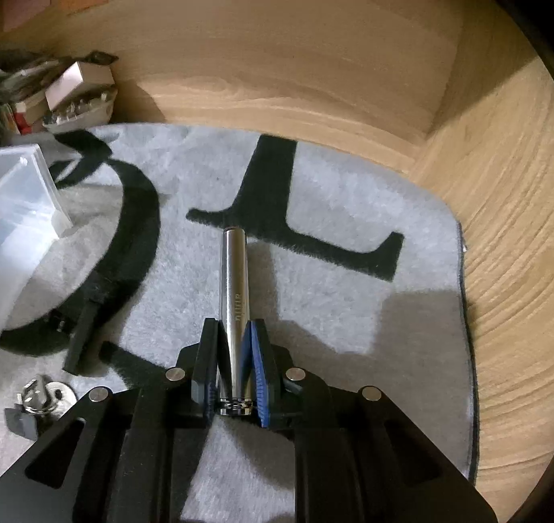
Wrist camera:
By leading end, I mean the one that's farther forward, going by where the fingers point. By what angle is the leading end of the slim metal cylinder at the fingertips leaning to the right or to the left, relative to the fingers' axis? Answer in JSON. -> {"direction": "none", "degrees": 0}
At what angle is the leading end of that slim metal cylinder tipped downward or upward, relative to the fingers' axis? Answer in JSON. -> {"direction": "up", "degrees": 37}
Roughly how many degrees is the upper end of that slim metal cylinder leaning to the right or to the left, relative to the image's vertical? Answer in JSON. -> {"direction": "left", "degrees": 1}
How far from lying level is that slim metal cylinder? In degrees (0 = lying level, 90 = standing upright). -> 5 degrees
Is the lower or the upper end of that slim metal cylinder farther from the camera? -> Upper
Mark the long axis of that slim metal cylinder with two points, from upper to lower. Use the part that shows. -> (233, 227) and (235, 415)
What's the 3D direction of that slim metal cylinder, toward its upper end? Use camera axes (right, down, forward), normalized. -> x=-0.12, y=-0.77, z=0.63
